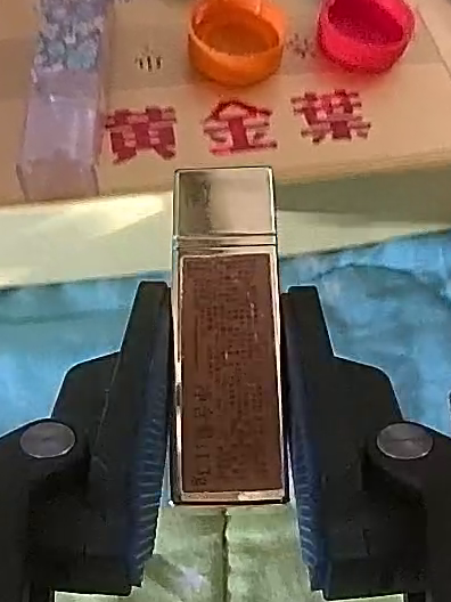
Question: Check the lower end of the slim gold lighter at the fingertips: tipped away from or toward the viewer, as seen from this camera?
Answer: Toward the viewer

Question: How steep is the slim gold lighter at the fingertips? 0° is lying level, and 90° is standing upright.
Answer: 11°

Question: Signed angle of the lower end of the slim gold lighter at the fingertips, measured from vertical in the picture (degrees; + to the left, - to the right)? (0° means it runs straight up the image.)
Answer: -4

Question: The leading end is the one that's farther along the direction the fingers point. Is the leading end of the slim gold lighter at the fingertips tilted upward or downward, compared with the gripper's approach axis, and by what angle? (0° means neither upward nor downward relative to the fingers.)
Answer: Upward by 44°

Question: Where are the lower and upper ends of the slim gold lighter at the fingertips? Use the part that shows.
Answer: x=239, y=504 and x=215, y=168

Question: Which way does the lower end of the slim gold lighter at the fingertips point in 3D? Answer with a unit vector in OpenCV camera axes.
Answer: (0.07, 0.96, -0.28)

